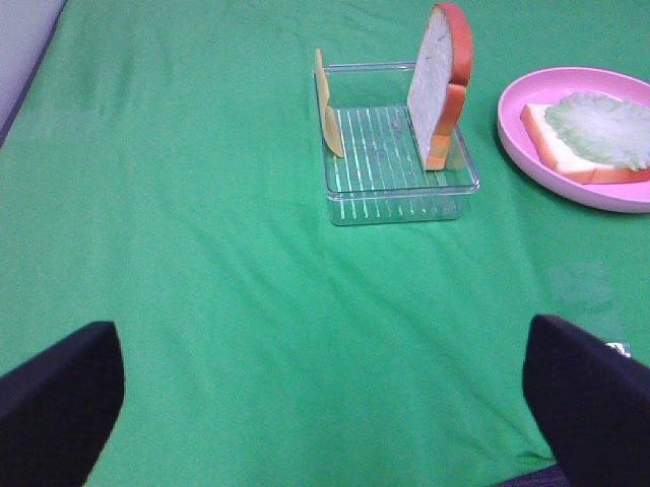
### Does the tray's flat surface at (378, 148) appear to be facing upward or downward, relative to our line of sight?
Upward

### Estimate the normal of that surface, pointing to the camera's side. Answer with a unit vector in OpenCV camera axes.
(0.02, -0.60, -0.80)

